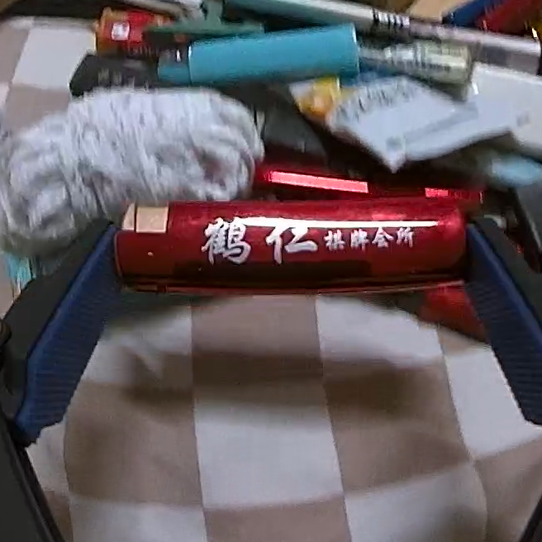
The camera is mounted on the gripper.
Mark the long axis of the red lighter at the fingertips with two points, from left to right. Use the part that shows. x=116, y=241 and x=466, y=243
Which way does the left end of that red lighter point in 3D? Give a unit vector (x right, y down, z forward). [-1.00, -0.01, 0.04]
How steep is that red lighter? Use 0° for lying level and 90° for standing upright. 8°
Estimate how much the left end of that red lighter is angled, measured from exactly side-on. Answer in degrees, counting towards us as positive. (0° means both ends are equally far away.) 0
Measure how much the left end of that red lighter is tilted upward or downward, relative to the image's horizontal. 0°
